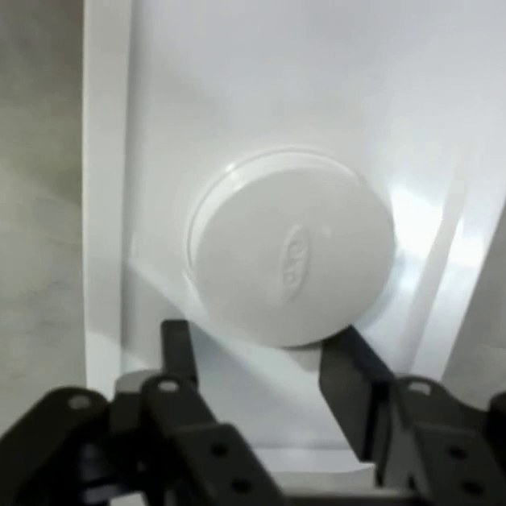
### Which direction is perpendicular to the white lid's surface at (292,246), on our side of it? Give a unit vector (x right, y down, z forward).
[0.15, 0.30, -0.94]

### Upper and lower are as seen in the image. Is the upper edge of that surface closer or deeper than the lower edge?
Closer.

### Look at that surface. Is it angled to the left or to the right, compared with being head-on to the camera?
To the right.

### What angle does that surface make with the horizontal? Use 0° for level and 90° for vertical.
9°.

